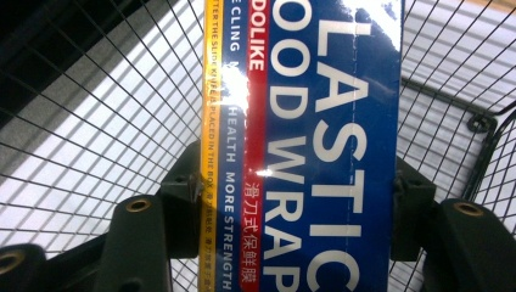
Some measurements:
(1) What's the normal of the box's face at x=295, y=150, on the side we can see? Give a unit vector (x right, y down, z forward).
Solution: x=-0.01, y=0.08, z=-1.00
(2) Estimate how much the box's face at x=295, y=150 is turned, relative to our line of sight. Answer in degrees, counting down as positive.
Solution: 6
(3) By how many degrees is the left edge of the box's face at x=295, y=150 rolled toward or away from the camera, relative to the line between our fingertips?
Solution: 1° away.
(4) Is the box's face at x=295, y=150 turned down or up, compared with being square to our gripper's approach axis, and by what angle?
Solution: 13° up.
